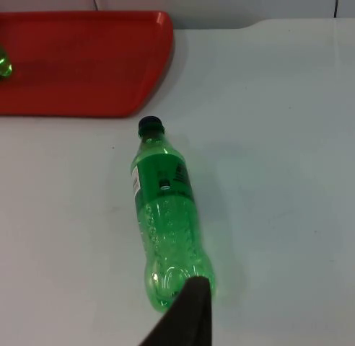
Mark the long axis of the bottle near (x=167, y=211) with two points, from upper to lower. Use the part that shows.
(x=150, y=116) and (x=183, y=307)
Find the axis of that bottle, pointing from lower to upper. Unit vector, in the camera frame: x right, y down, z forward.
x=-0.14, y=-0.67, z=0.73
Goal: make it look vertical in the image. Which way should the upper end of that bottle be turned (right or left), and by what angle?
turn it right by 10°
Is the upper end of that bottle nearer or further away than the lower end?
further away
